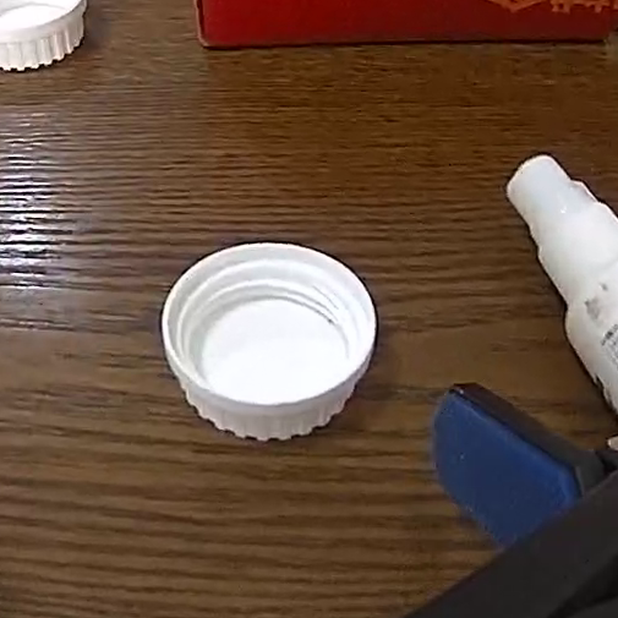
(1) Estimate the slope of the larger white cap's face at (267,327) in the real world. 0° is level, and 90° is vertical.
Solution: 14°.
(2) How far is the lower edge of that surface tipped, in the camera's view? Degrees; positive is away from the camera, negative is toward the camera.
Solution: -25
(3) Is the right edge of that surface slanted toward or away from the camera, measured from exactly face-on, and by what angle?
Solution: 2° away from the camera.
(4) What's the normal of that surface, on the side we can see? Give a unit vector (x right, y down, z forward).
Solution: x=0.07, y=-0.45, z=-0.89
